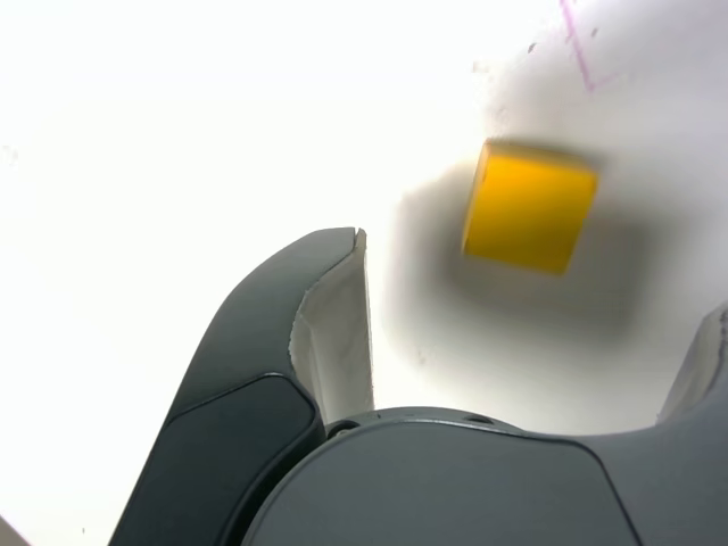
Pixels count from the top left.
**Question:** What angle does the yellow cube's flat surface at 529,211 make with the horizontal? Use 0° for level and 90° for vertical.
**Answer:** 3 degrees

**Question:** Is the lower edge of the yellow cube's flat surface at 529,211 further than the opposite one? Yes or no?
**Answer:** yes

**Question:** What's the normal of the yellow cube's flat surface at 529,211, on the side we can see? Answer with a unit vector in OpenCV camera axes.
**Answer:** [-0.21, 0.36, -0.91]

